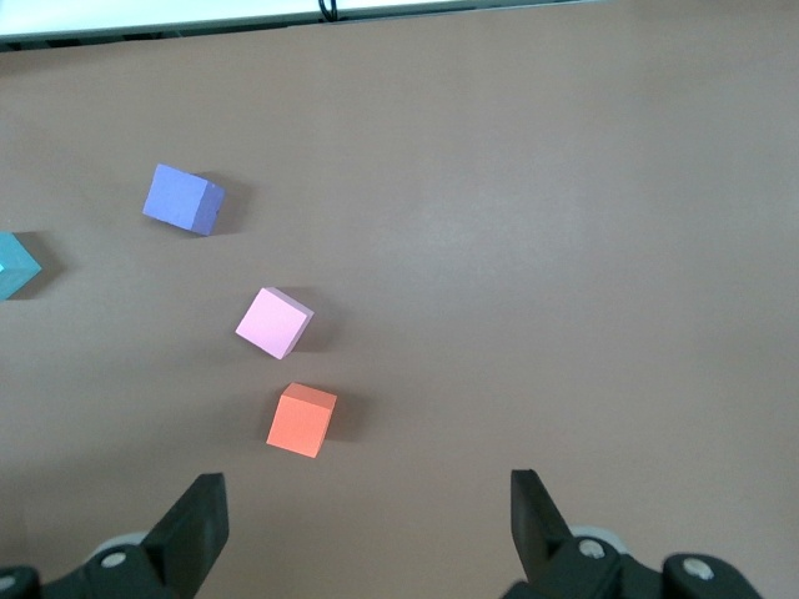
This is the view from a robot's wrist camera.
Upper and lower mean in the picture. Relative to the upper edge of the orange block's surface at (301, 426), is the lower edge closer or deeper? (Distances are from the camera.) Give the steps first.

Normal (right, down, forward): [-0.04, 0.07, -1.00]
Result: deeper

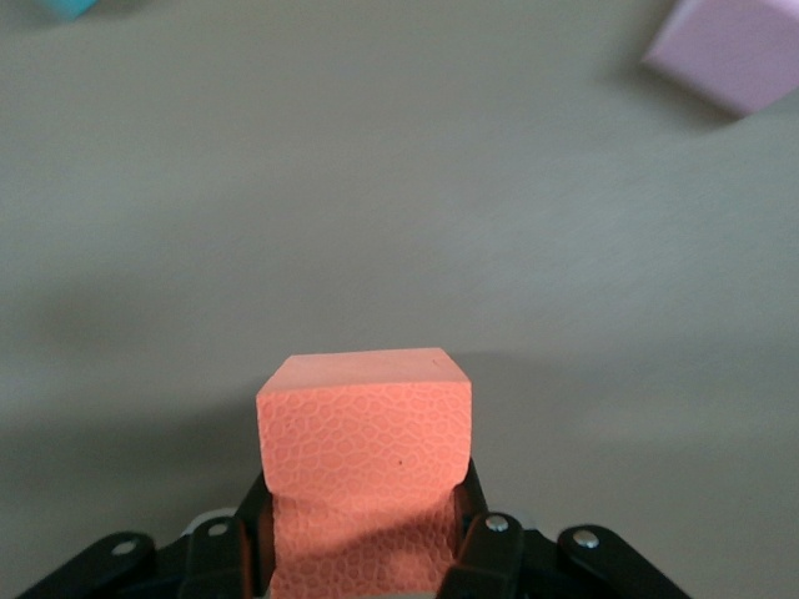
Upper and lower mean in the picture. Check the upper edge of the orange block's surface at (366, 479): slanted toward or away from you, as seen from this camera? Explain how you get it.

Normal (right, down, forward): [0.06, 0.07, -1.00]
Result: toward me

